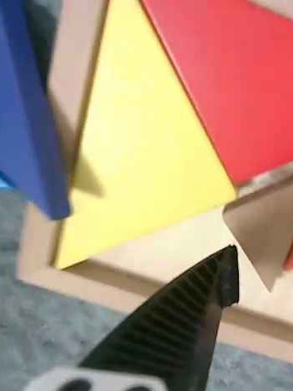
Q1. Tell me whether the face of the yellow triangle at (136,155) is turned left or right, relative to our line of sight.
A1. left

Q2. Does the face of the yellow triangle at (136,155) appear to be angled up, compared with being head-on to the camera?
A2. no

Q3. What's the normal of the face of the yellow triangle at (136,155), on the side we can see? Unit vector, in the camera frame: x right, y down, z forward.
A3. (-0.30, 0.42, -0.86)

